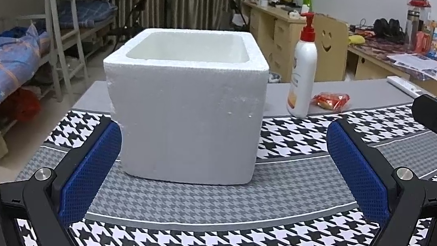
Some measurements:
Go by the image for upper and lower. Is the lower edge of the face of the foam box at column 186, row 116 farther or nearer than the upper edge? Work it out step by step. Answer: Normal (right, down, forward): [-0.01, 0.54, -0.84]
Result: Farther
